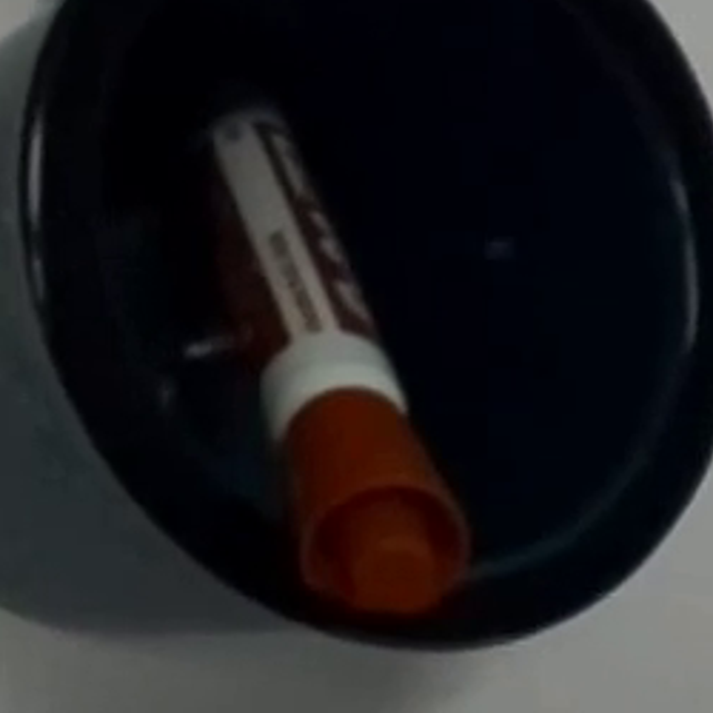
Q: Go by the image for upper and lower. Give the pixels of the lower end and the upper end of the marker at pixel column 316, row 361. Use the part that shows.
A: column 400, row 620 and column 233, row 108
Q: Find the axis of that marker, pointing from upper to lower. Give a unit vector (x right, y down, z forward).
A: [0.20, 0.59, -0.78]
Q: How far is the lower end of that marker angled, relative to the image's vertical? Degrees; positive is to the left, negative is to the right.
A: -18
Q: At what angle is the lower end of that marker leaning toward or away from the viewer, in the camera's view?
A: 53° toward
